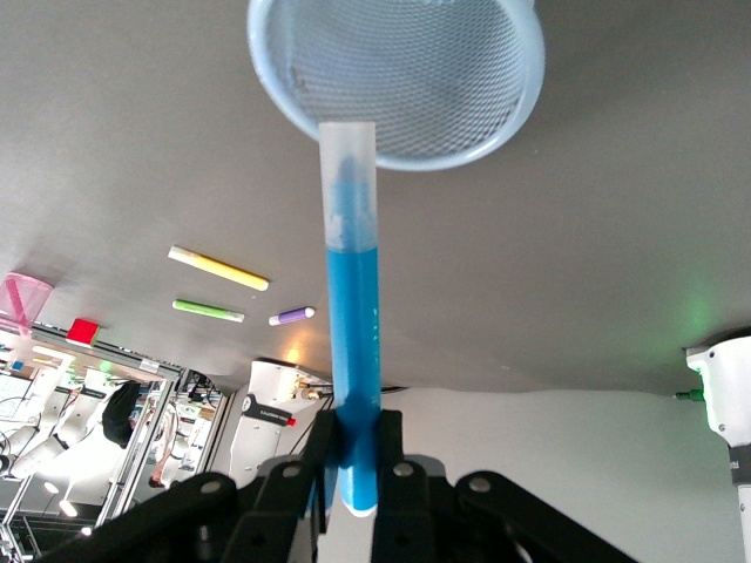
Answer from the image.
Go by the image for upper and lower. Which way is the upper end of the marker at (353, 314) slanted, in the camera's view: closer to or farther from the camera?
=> Closer to the camera.
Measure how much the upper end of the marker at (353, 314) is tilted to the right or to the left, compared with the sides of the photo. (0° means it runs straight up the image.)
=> To the left by 2 degrees.
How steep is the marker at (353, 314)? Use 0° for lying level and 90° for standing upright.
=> 50 degrees.
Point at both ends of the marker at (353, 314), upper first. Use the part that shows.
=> (345, 122) and (362, 516)
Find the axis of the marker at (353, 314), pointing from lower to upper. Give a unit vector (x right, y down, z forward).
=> x=-0.03, y=-0.97, z=-0.26
